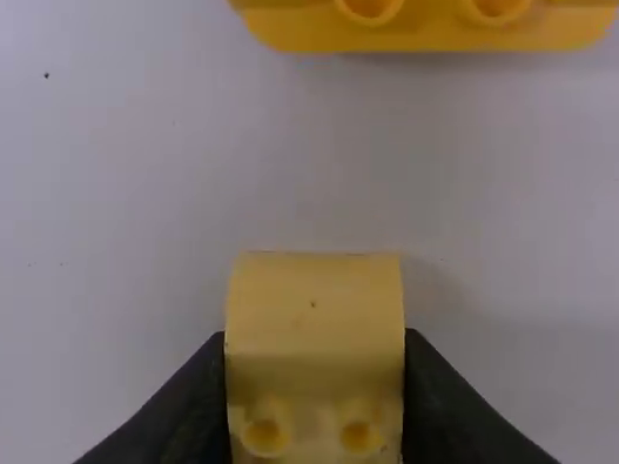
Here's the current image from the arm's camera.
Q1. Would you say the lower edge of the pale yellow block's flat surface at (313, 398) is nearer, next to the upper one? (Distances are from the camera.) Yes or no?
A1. no

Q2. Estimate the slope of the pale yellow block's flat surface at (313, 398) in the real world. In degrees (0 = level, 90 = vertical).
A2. 10°

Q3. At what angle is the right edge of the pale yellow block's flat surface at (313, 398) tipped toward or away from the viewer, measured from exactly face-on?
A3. toward by 4°

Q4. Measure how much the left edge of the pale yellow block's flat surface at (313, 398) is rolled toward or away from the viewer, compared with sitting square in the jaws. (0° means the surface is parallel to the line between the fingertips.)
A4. away by 3°

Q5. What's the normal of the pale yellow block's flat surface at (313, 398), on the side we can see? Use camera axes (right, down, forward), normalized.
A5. [-0.07, 0.21, -0.97]

